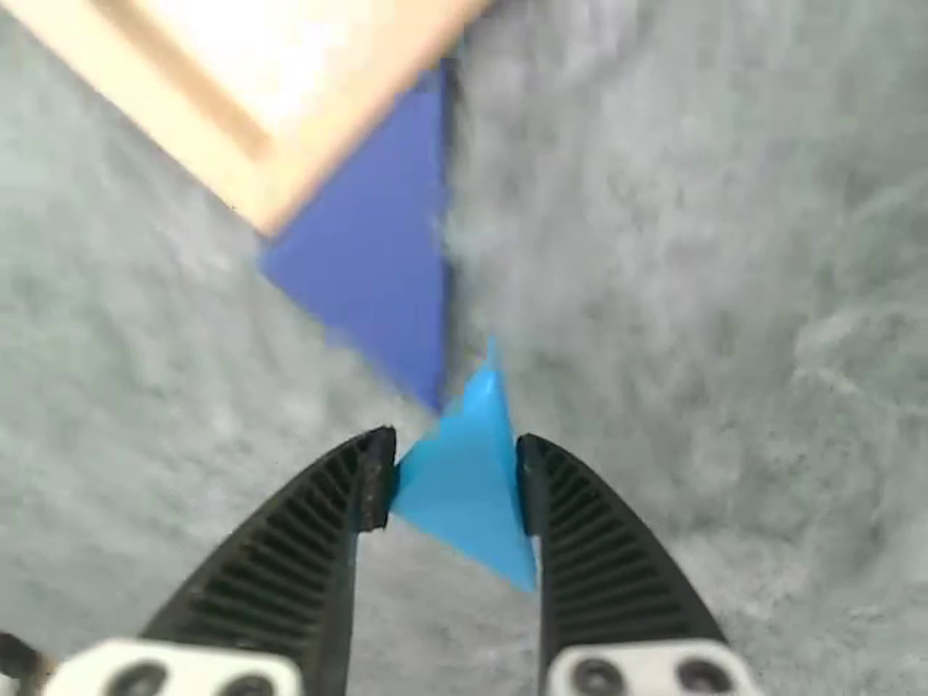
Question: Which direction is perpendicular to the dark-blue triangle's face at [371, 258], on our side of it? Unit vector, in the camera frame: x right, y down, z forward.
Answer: x=0.06, y=0.39, z=-0.92

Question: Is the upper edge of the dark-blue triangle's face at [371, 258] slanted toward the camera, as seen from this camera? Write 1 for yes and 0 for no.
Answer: 1

